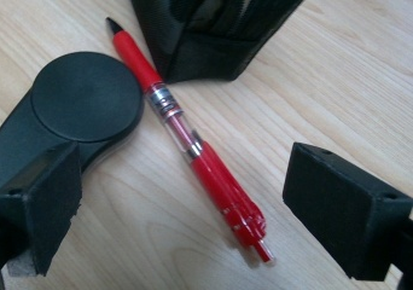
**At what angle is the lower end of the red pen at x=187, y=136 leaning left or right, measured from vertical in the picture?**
Right by 34 degrees

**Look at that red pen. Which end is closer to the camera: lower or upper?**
Lower

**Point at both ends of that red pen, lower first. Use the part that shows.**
x=271, y=259 and x=106, y=19

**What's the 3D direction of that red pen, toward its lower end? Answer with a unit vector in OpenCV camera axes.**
(0.56, 0.81, -0.15)

